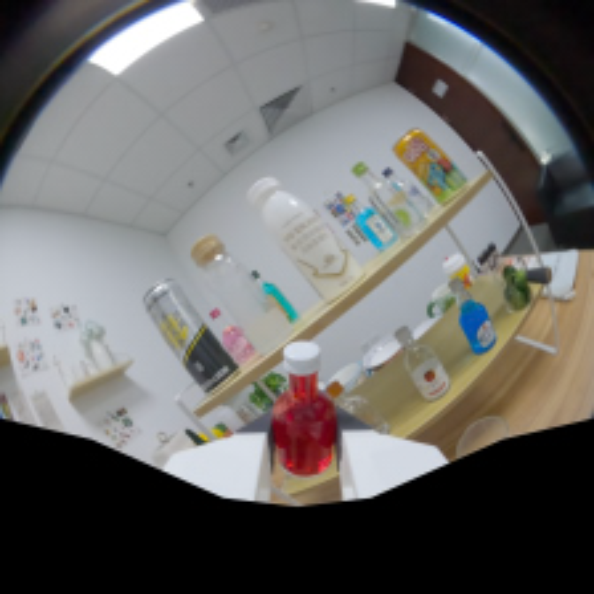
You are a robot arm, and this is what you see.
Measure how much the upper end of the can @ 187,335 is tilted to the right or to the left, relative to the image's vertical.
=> left by 36°
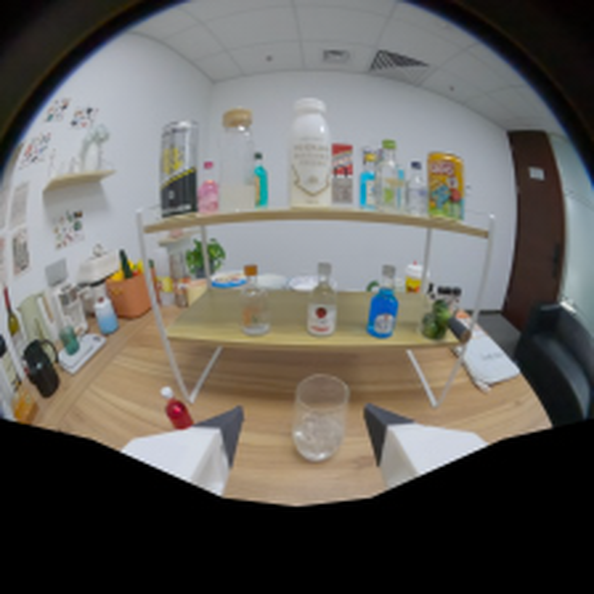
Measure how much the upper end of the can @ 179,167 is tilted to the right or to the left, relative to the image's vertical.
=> right by 1°
